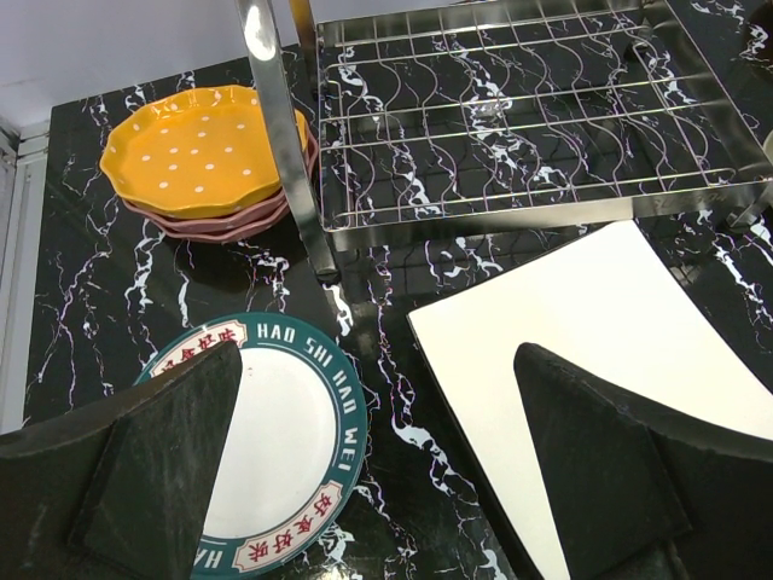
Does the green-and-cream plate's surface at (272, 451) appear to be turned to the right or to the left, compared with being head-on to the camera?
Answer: Left
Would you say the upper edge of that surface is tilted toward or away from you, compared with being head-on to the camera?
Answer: Away
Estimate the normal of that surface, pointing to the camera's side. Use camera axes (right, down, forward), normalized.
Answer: x=-0.09, y=-0.49, z=-0.87
